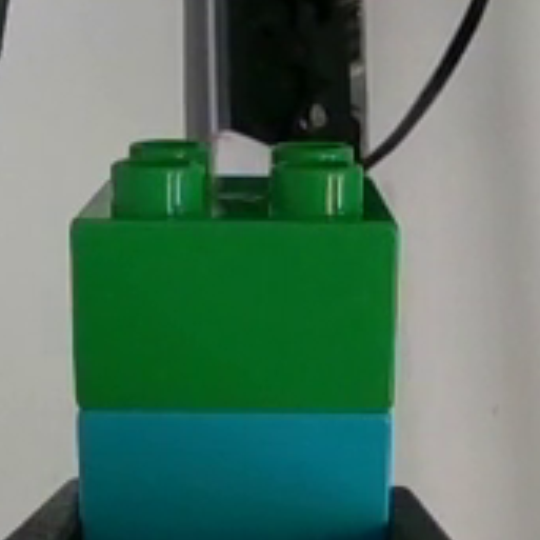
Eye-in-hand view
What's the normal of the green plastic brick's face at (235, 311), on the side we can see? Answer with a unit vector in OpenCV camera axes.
[0.01, 0.22, -0.98]

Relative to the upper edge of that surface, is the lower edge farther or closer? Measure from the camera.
Farther

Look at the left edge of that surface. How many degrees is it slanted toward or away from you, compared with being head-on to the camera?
Away by 1°

